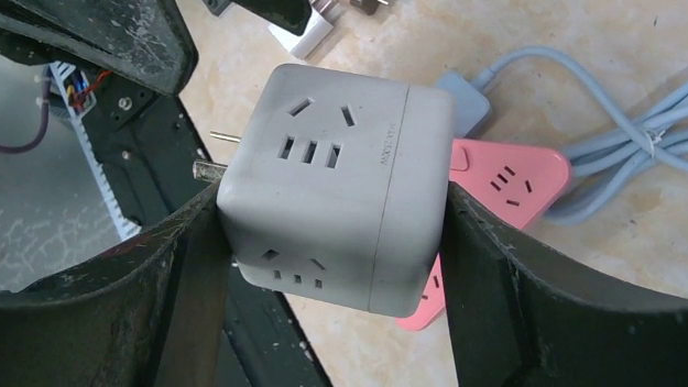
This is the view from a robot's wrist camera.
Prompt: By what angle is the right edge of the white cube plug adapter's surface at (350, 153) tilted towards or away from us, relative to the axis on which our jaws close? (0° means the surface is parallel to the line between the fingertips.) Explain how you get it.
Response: Normal (right, down, forward): x=-0.01, y=-0.54, z=-0.84
Line between the fingertips: x=1.00, y=0.01, z=0.00
Result: 0°

